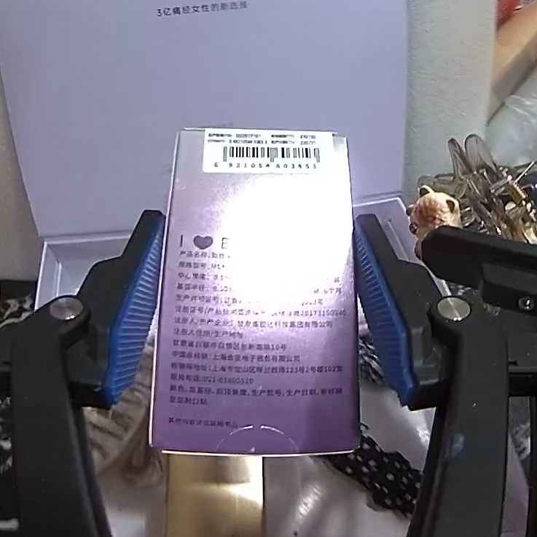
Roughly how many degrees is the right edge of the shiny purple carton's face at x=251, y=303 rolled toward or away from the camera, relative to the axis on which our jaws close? Away by 2 degrees
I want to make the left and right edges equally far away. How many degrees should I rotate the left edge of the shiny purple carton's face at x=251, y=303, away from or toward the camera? Turn it away from the camera by 2 degrees
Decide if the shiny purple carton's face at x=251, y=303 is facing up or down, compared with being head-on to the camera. Up
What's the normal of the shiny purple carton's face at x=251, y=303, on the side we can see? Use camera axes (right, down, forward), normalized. (0.08, -0.25, -0.97)
